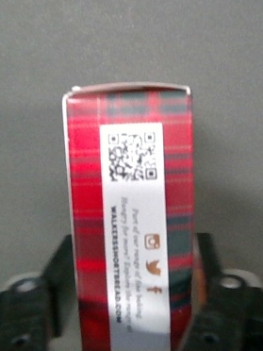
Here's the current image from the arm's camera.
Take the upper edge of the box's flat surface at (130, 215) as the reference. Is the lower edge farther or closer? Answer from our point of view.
Farther.
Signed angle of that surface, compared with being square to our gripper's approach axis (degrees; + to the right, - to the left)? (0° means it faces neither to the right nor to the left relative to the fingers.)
2
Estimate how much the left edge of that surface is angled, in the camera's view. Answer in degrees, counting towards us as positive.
-3
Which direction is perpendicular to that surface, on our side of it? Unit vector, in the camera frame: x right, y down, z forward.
x=-0.05, y=0.22, z=-0.97
